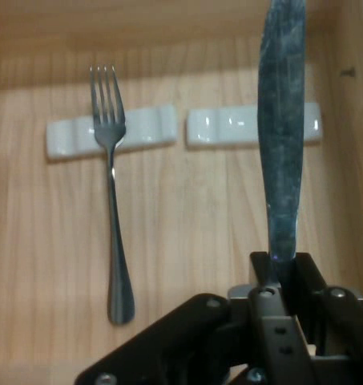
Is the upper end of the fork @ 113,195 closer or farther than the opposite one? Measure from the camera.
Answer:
farther
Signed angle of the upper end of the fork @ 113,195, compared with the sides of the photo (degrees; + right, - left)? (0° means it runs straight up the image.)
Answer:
-4
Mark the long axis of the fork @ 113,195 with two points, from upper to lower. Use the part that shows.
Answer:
104,66 and 121,324
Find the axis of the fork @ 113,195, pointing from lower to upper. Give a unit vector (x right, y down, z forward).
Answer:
[-0.09, -0.97, 0.21]
